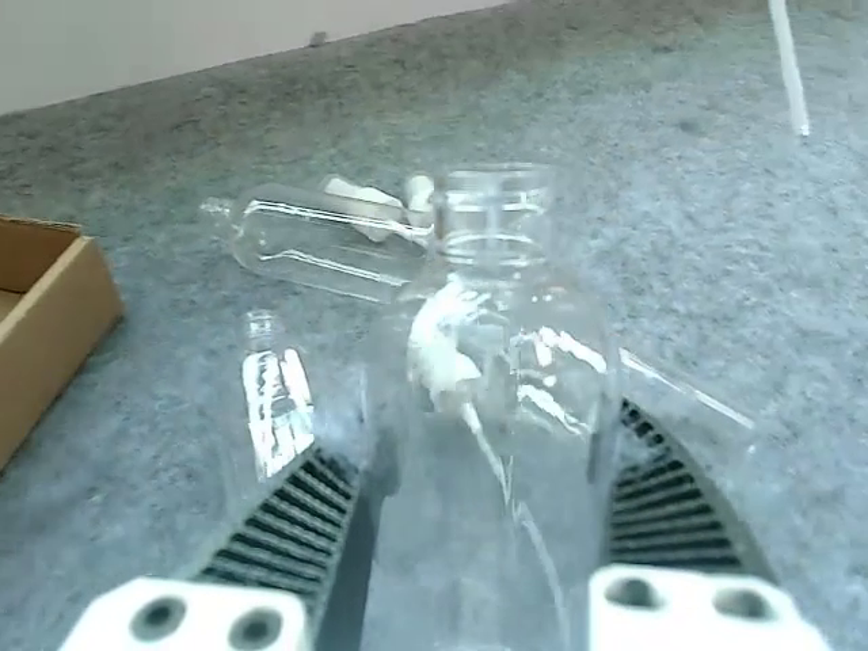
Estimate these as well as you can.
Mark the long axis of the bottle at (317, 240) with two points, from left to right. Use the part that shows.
(199, 217) and (425, 261)
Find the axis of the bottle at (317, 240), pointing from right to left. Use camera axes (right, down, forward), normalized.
(-0.95, -0.21, 0.25)
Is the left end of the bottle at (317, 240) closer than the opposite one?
nope
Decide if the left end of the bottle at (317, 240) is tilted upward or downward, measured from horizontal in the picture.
up
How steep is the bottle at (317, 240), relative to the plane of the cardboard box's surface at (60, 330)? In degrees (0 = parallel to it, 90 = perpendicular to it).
81 degrees
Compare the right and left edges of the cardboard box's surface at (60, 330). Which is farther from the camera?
right
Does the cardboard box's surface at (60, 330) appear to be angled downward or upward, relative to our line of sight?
down
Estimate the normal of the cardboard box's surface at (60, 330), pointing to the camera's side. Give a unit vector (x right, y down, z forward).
(0.98, 0.19, -0.09)
